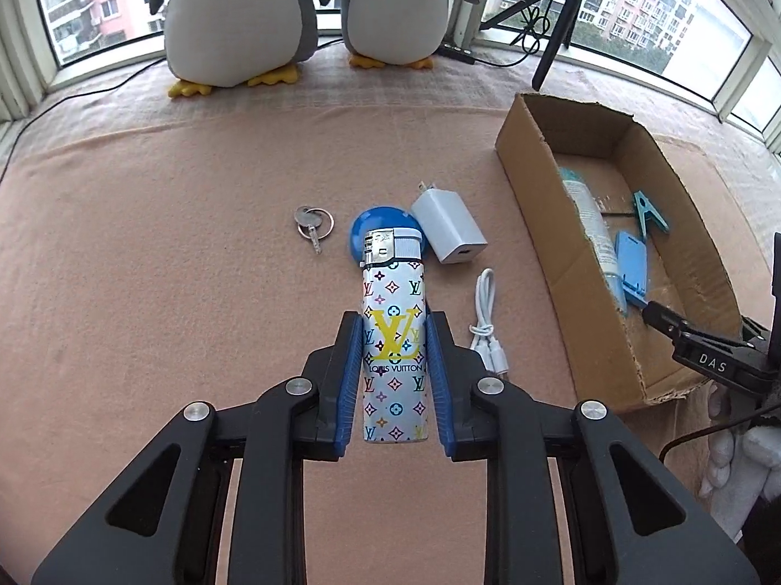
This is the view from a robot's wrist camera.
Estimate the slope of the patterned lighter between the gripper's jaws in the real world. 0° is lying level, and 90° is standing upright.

12 degrees.

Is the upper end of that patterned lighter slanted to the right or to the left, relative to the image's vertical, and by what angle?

Left by 1 degree.

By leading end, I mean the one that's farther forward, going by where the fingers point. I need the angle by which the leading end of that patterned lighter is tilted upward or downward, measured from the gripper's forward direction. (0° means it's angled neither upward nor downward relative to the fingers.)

Up by 53 degrees.

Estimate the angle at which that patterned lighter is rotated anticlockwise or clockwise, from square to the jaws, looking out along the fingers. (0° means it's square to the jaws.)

Anticlockwise by 2 degrees.

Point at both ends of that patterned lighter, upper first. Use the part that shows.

(392, 228) and (397, 442)

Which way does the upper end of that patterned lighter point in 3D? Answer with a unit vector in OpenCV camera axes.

(-0.02, -0.98, 0.20)

